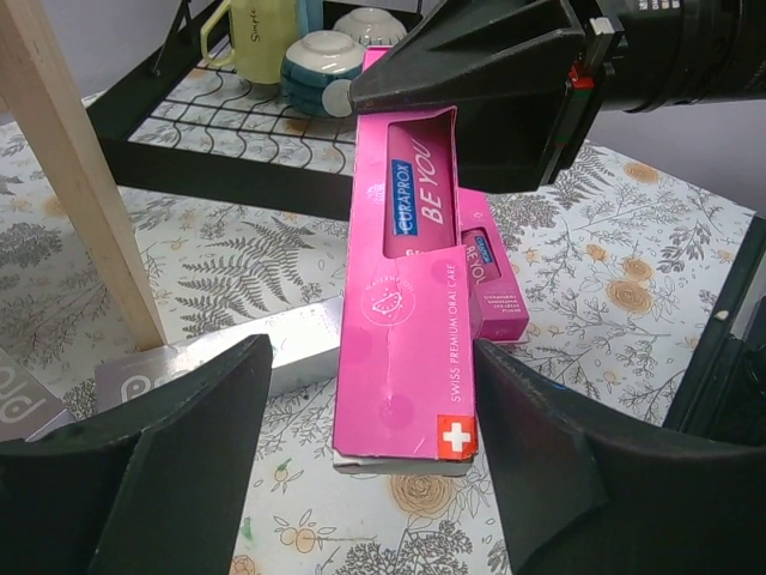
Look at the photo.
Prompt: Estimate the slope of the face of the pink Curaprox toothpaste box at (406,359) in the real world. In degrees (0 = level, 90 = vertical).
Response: 16°.

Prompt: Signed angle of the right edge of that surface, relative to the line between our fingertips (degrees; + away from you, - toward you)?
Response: -5

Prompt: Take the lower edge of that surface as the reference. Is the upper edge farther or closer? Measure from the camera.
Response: Farther.

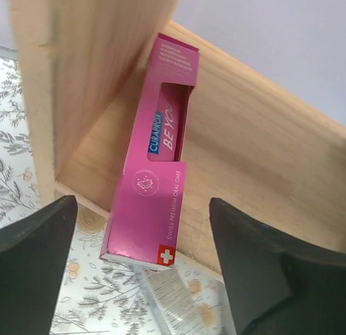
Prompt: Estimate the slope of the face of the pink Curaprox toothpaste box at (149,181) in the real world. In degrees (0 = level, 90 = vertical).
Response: 1°.

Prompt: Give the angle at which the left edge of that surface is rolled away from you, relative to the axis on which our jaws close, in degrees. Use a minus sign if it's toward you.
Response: -15

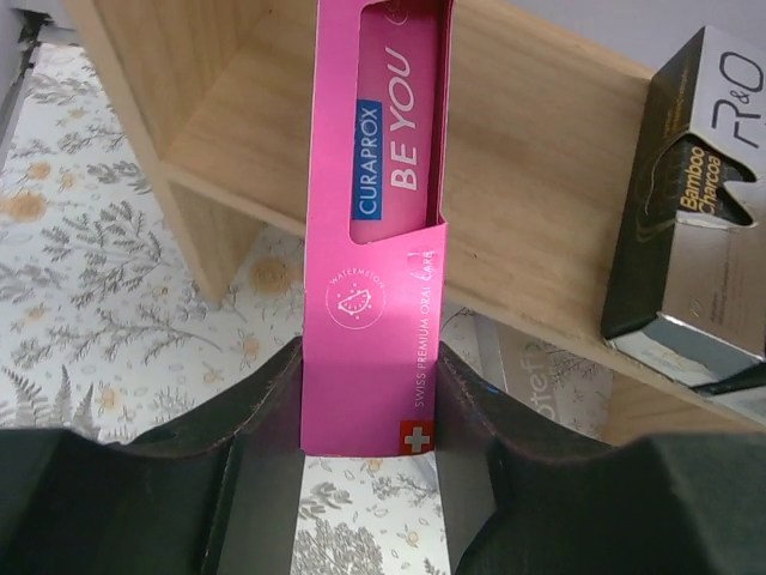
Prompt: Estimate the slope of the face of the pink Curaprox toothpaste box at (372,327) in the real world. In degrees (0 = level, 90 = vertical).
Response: 23°.

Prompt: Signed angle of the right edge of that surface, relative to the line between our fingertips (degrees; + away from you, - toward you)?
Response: 5

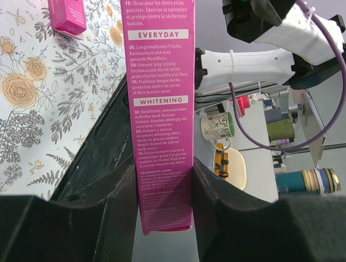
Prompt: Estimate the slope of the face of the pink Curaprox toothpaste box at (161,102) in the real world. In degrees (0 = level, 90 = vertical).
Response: 63°.

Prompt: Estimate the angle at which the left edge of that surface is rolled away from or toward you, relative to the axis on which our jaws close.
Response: 7° toward.

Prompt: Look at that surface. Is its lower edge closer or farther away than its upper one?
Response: Farther away.

